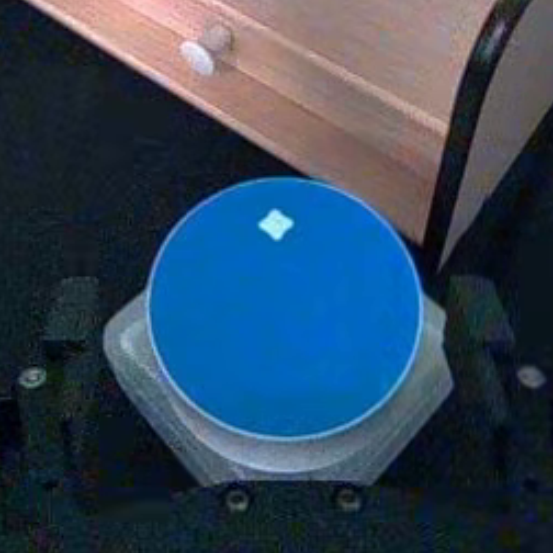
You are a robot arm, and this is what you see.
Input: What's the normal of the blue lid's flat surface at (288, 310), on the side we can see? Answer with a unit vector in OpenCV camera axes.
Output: [-0.04, -0.41, -0.91]
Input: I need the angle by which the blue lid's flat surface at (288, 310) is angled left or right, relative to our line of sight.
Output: 2° left
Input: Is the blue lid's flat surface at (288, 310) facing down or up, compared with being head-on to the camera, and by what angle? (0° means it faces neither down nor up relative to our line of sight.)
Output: 22° up
